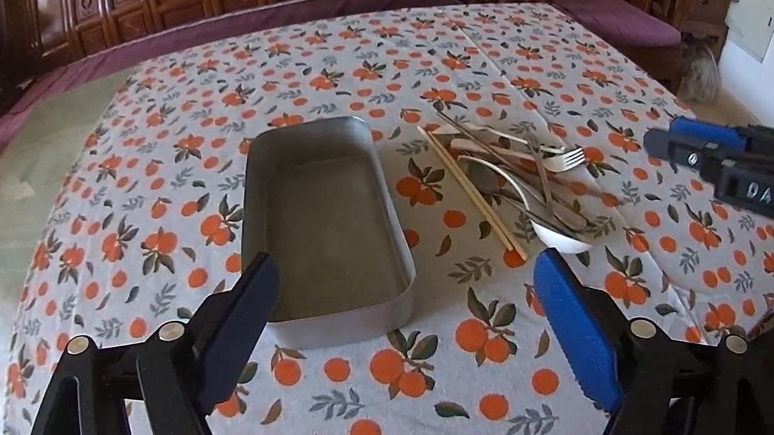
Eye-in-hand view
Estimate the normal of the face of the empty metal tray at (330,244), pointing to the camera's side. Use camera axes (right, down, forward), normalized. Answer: [-0.05, -0.61, -0.79]
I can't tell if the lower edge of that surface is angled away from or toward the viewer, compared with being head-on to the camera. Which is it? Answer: toward the viewer
